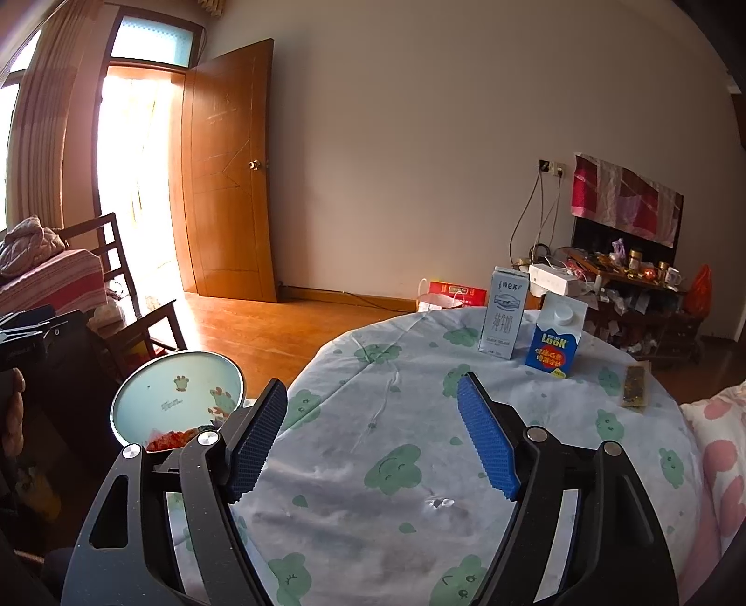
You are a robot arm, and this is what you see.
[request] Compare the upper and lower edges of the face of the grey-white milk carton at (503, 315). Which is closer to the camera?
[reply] Upper.
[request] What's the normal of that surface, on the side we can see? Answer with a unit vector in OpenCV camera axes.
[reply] [-0.51, 0.33, -0.79]
